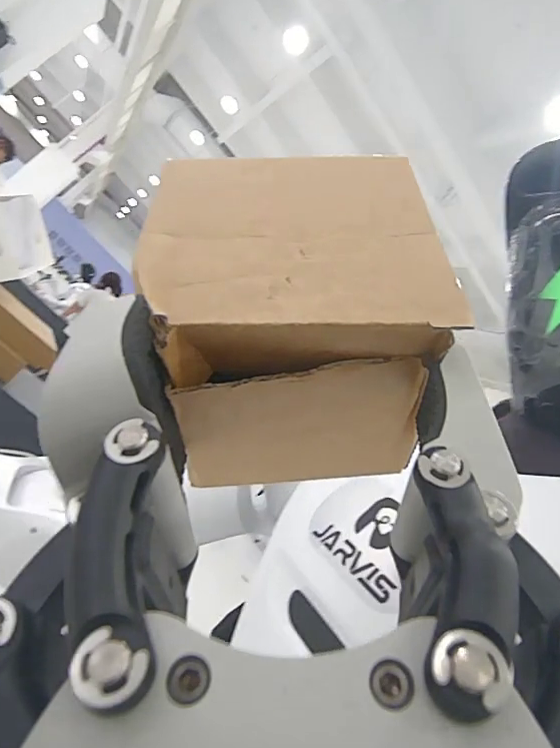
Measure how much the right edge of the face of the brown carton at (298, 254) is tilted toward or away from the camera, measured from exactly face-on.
2 deg away
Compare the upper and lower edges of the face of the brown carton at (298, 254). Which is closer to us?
lower
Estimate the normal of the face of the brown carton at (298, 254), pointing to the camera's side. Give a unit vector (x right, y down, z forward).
[-0.01, -0.59, -0.81]
